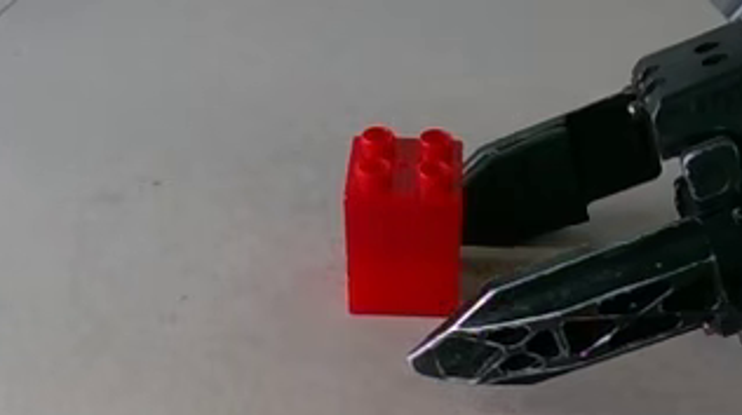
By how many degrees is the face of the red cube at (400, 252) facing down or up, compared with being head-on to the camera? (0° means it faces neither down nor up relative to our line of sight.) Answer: down by 39 degrees
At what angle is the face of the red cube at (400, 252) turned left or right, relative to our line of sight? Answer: left by 14 degrees
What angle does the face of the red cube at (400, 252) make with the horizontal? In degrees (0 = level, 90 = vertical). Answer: 83 degrees
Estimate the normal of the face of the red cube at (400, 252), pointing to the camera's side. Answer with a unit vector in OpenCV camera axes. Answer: (-0.21, 0.59, -0.78)
